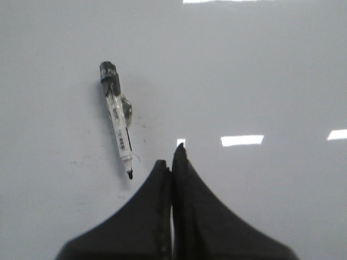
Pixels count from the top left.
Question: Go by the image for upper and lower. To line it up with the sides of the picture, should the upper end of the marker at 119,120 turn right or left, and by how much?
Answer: turn it right by 12°

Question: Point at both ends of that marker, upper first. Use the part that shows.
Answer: 106,61 and 131,179

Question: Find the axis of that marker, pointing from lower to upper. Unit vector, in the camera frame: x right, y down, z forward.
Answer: (-0.23, -0.97, 0.03)

